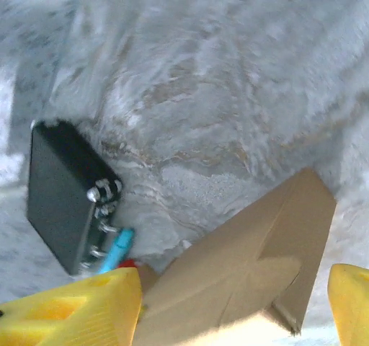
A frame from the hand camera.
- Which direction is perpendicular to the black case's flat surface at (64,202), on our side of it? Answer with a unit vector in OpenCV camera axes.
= x=-0.66, y=0.30, z=-0.69
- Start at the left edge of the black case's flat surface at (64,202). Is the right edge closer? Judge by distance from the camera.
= Yes
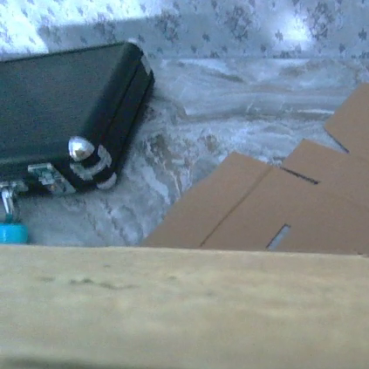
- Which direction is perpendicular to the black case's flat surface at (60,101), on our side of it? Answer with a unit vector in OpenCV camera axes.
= x=-0.36, y=-0.63, z=-0.69
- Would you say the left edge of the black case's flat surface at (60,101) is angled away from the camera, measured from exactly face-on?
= Yes
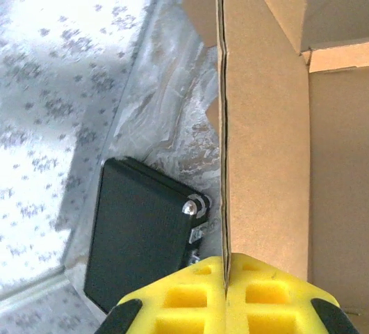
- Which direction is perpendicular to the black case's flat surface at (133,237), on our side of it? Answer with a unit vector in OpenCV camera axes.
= x=-0.61, y=0.12, z=-0.79
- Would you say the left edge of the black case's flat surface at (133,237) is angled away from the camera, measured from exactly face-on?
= Yes
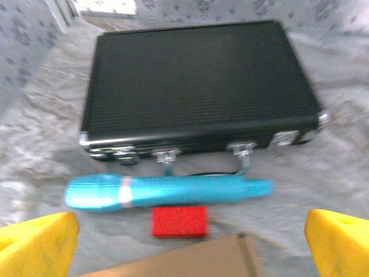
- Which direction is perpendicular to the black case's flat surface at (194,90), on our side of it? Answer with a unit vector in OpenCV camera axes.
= x=-0.05, y=-0.48, z=-0.87
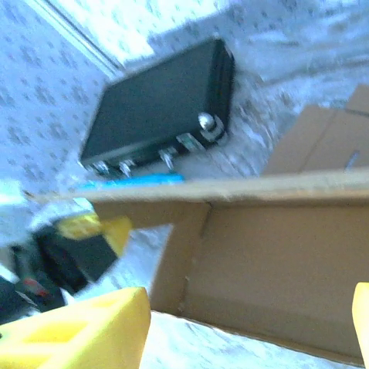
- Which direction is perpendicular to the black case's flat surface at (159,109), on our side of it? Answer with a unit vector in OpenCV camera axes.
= x=-0.61, y=-0.42, z=-0.67
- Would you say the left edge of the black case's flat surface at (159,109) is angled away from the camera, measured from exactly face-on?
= Yes
